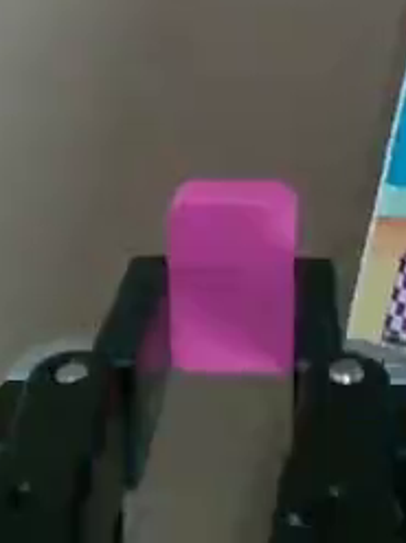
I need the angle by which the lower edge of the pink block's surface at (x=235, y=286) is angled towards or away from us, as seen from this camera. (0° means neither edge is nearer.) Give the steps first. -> Normal (right, down, forward): x=-0.08, y=0.35, z=-0.93
Result: 21° away
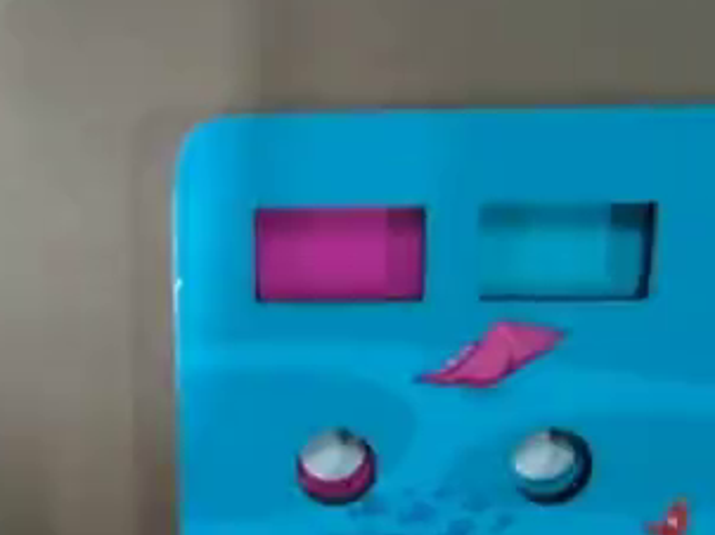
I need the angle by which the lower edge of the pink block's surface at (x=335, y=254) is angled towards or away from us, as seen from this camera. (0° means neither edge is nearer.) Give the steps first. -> Normal (right, down, forward): x=0.13, y=0.11, z=-0.99
Result: 6° away
